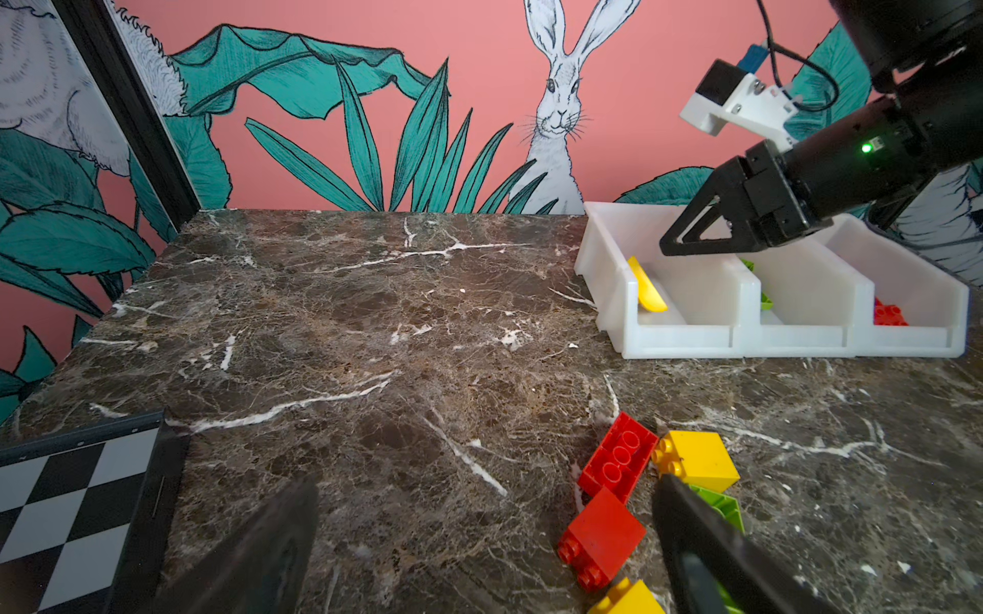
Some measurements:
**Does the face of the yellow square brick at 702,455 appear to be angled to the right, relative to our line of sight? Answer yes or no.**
Yes.

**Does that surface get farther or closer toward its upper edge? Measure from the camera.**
Farther.

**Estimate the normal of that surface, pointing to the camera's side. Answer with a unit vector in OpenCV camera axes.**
(0.10, -0.73, -0.67)

